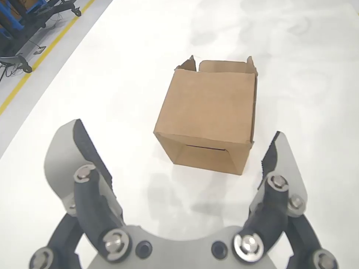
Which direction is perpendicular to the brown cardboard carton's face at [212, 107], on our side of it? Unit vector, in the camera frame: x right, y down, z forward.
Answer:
[-0.18, -0.47, -0.86]
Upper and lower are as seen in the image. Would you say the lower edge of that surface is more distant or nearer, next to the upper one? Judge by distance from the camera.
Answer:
Nearer
